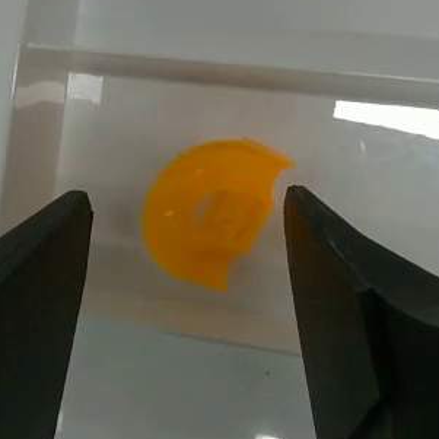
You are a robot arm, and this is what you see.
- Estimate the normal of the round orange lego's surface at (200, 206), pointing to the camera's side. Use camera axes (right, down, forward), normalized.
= x=-0.13, y=-0.01, z=-0.99
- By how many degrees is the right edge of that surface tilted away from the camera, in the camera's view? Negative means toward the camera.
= -9
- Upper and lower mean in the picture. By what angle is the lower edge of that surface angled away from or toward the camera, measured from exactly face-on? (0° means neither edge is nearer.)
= Toward by 2 deg
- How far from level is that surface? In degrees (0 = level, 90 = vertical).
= 6 deg
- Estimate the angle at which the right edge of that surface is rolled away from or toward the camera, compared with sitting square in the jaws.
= Toward by 8 deg
